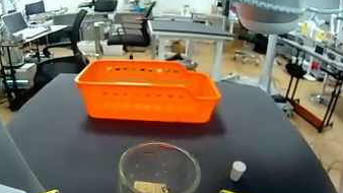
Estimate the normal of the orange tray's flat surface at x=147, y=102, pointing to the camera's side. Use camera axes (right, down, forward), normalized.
x=0.03, y=0.60, z=-0.80

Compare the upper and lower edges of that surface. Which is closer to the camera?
the upper edge

